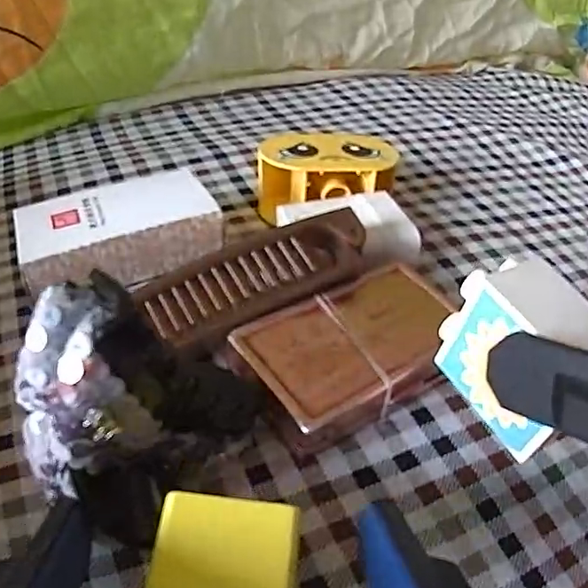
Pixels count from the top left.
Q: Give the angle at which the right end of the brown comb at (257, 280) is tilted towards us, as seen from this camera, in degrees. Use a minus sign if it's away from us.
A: -19
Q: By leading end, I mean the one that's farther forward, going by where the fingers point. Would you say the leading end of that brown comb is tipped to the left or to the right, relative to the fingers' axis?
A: right
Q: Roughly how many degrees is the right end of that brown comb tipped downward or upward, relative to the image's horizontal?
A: up by 26°
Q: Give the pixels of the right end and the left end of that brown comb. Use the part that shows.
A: (364, 230) and (150, 333)
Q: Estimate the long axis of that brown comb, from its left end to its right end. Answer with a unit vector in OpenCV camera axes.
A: x=0.84, y=-0.42, z=0.35
